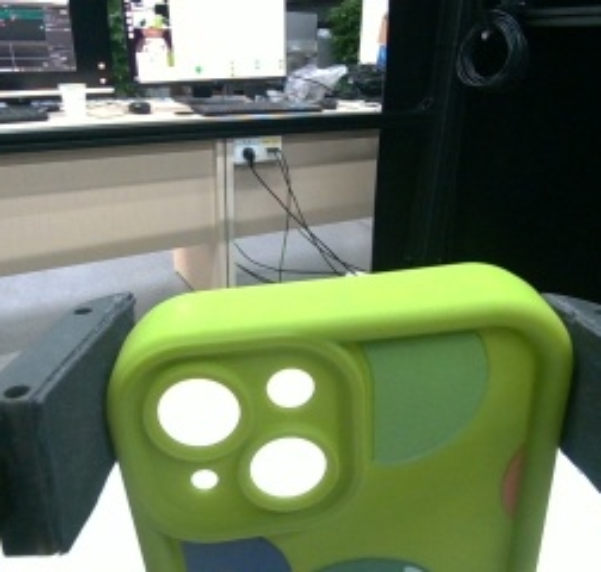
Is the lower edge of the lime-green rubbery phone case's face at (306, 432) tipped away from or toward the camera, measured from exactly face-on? away
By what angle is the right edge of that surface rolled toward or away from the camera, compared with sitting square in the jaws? 4 degrees away
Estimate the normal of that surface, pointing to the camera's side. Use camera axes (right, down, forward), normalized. x=0.09, y=0.28, z=-0.96
